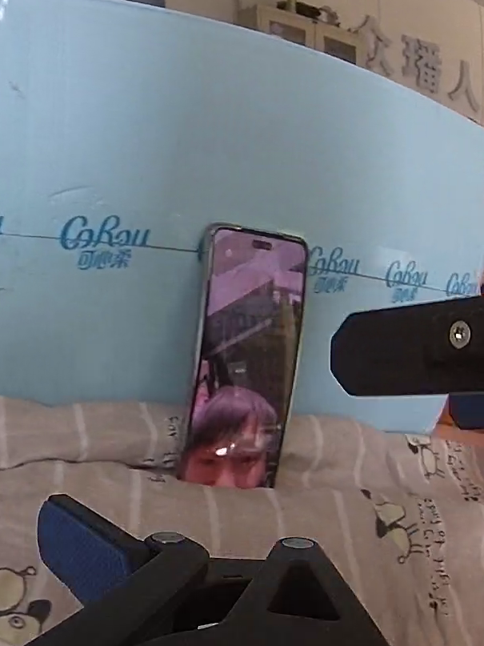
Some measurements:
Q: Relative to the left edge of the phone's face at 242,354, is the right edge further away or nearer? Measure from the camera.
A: further away
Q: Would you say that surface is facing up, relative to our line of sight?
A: no
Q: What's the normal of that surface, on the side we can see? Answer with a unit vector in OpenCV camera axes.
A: (0.47, 0.08, -0.88)
